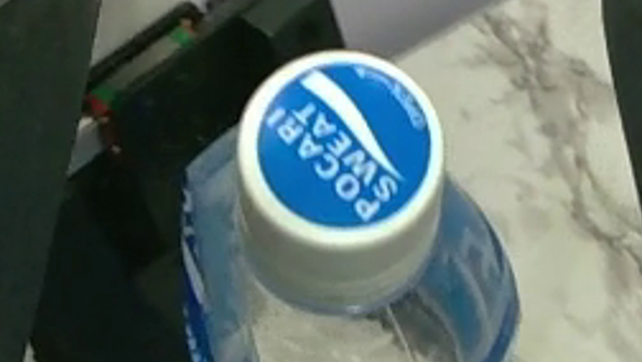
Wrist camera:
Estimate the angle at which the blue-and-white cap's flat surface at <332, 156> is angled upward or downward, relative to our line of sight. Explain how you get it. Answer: Normal (right, down, forward): [0.00, -0.24, -0.97]
Result: 15 deg up.
